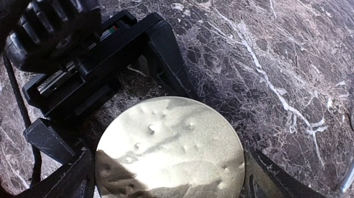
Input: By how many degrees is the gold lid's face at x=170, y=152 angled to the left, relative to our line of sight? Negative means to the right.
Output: 3
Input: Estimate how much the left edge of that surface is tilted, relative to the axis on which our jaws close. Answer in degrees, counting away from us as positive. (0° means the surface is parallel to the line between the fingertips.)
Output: 3
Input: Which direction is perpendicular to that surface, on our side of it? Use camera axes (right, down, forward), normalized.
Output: x=-0.02, y=-0.33, z=-0.94
